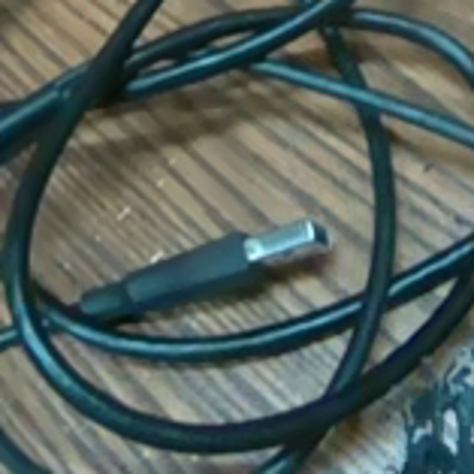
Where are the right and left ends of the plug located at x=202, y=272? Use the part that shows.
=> x=325, y=231 and x=80, y=312
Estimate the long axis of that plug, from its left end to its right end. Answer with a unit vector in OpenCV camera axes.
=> x=0.93, y=-0.32, z=-0.15
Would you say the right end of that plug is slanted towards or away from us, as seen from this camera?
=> Towards.
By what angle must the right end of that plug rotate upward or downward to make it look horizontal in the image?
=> Turn it 18° down.
